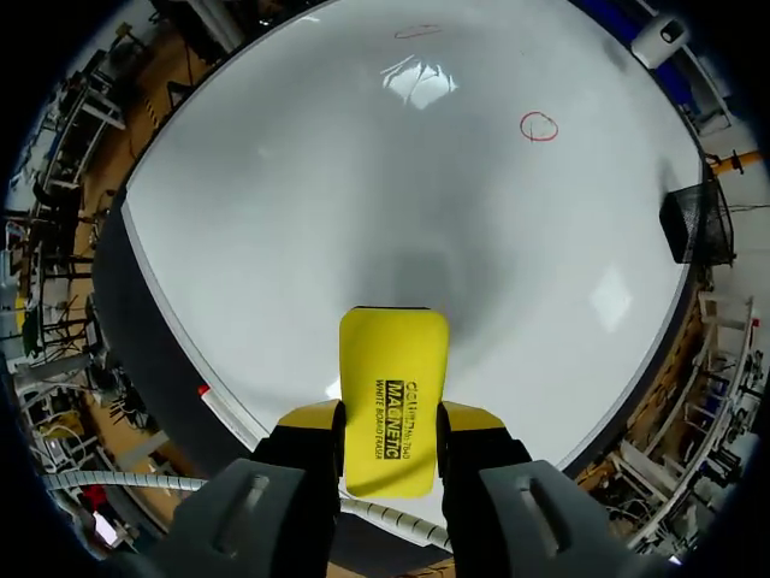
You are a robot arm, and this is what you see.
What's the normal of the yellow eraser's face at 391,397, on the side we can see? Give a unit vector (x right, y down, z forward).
[-0.05, -0.01, -1.00]
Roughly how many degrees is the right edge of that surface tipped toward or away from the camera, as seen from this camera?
1 degree toward the camera
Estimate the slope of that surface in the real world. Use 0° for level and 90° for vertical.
2 degrees
